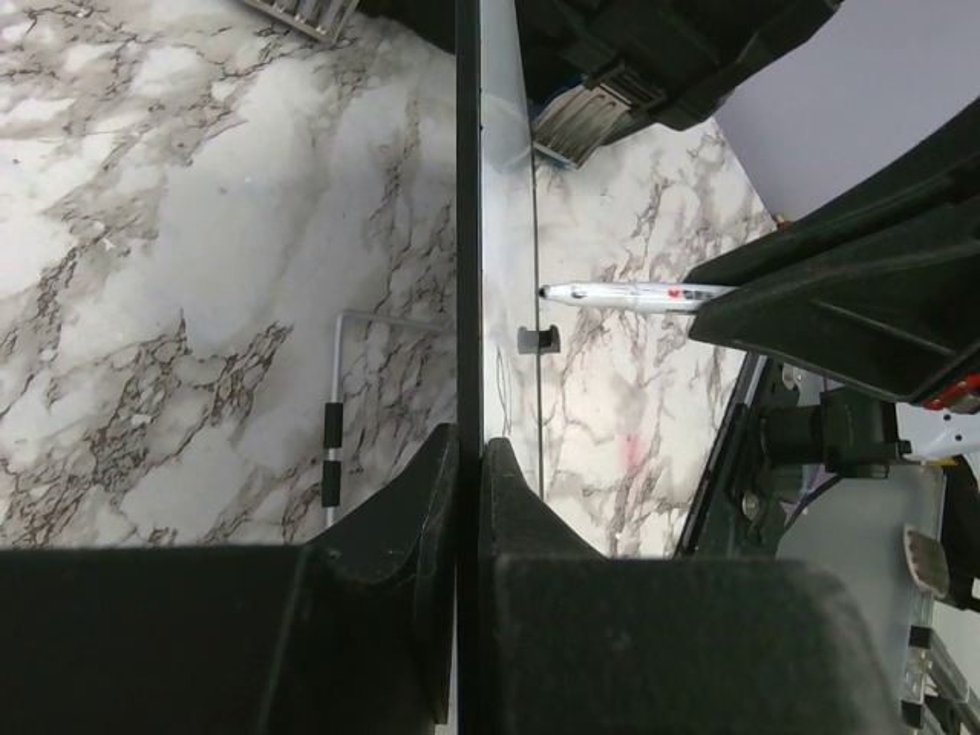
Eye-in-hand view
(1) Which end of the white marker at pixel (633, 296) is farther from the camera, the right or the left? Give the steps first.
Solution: Ends: right (733, 300); left (539, 293)
Axis, left to right (right, down, forward): [1.00, 0.02, 0.09]
Result: The right end.
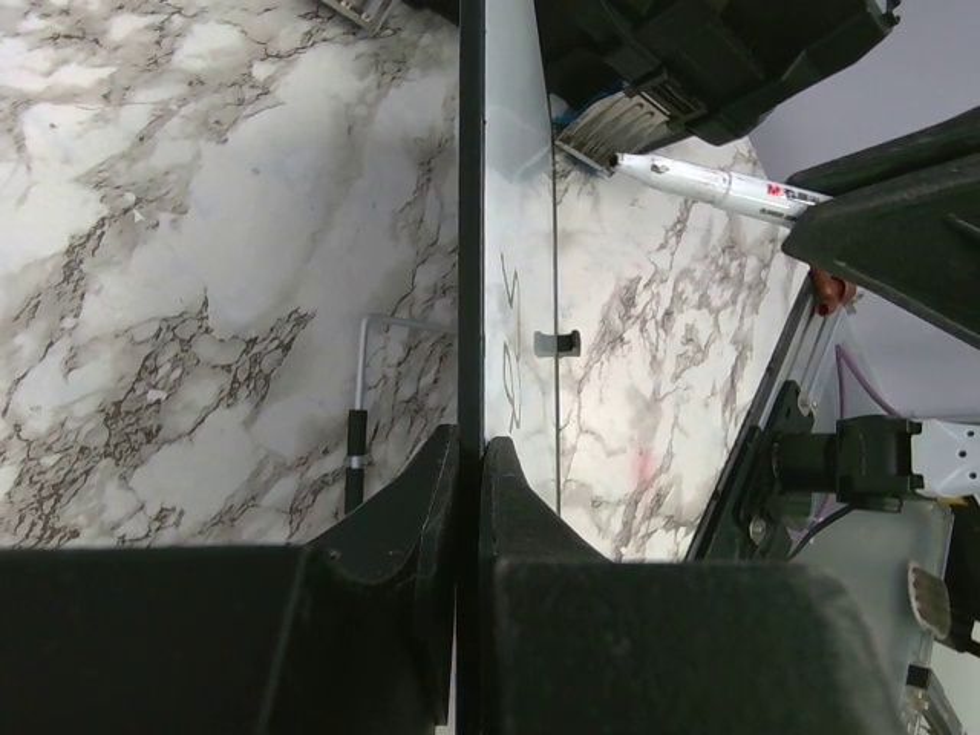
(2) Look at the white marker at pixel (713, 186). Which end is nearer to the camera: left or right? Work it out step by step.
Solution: Ends: left (612, 159); right (821, 216)
Axis, right to left (right, down, forward): [-0.97, -0.22, -0.08]
Result: The left end.
